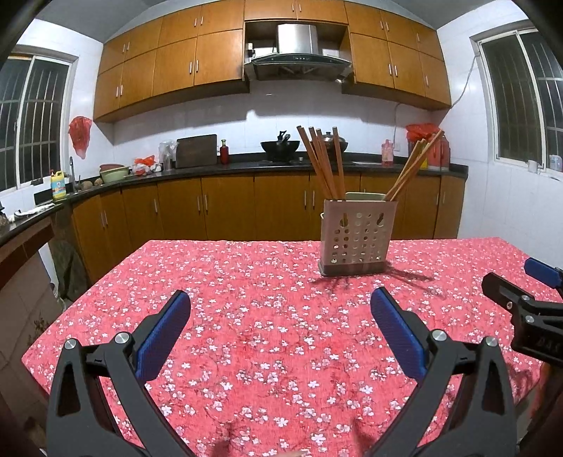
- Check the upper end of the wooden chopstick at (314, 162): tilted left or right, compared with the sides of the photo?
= Left
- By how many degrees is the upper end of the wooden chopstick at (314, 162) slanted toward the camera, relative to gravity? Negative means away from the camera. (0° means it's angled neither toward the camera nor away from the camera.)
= 11
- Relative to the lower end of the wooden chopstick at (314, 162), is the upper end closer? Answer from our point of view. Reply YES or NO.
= YES
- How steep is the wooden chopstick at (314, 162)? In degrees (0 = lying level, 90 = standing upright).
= 65 degrees
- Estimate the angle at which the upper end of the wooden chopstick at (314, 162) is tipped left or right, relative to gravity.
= Left by 23 degrees
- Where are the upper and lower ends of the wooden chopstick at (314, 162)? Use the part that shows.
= (299, 125) and (329, 199)
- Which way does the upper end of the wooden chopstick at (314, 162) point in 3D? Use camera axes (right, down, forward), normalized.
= x=-0.40, y=-0.82, z=-0.41
